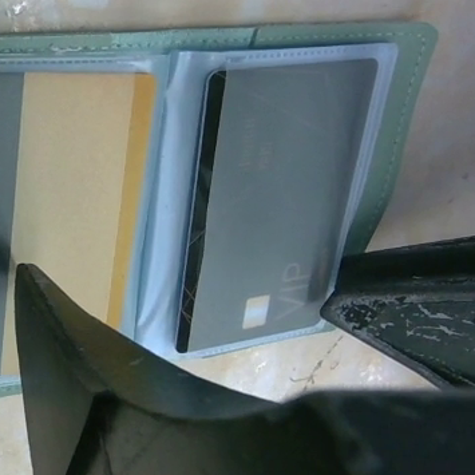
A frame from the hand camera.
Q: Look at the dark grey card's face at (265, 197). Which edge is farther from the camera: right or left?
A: right
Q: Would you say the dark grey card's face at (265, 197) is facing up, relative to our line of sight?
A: no
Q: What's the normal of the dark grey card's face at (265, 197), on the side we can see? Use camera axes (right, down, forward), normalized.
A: [0.64, 0.35, -0.68]
